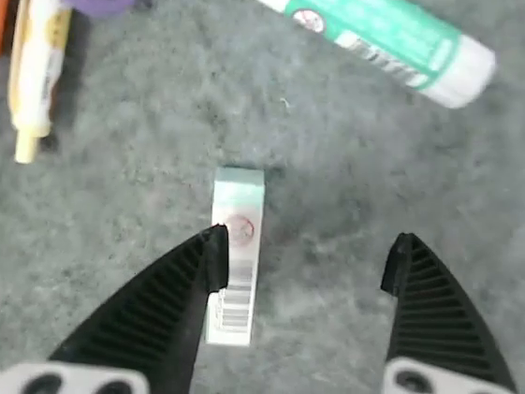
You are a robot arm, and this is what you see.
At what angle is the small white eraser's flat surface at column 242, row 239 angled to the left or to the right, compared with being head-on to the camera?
4° to the left.
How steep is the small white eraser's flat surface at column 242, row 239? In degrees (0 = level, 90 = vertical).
5°.
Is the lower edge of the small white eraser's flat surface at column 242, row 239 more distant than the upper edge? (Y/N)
Y
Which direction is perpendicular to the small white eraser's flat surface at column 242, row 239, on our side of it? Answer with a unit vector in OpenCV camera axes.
[-0.02, 0.35, -0.94]
